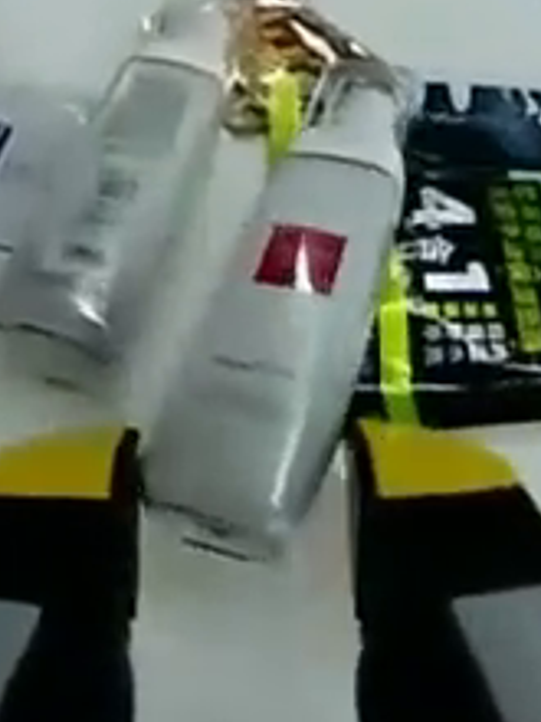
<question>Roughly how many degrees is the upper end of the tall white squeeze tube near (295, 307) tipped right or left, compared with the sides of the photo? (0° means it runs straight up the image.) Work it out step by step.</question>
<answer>Ends: upper (374, 63); lower (206, 545)
Result: 19 degrees right</answer>
